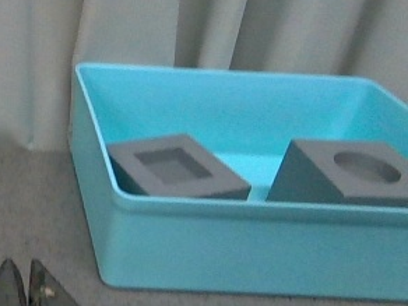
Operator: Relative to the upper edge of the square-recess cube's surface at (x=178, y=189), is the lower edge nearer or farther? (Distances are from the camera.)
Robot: Nearer.
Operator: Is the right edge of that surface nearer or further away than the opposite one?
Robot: Further away.
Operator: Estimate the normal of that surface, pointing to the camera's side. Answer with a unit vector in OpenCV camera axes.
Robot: [0.23, -0.86, -0.47]
